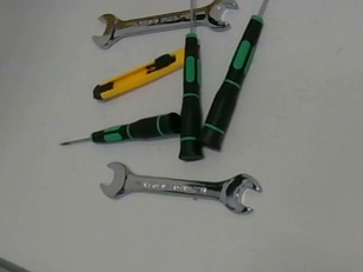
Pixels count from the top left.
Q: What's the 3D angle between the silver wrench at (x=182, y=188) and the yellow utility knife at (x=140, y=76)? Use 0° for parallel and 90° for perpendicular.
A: 18°.
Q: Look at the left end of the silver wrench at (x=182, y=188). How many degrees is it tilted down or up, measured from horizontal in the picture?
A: 6° up.
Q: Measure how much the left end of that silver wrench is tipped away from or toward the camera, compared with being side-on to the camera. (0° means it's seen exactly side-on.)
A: 39° away from the camera.
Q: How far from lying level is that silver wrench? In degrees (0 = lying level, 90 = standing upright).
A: 1°.
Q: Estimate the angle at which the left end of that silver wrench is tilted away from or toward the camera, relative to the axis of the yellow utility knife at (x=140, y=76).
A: 6° away from the camera.
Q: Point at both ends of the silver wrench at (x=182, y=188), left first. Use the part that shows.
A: (x=100, y=179) and (x=261, y=197)
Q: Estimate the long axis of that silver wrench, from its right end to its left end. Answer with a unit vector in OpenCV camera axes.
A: x=-0.78, y=-0.02, z=0.62
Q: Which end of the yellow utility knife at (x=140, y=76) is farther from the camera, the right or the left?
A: The left end.
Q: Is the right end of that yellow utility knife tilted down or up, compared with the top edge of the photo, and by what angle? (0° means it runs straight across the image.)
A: 24° up.
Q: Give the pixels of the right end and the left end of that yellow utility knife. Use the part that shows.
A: (x=187, y=55) and (x=94, y=97)
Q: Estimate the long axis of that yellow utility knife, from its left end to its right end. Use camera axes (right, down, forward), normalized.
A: x=0.82, y=-0.28, z=-0.51
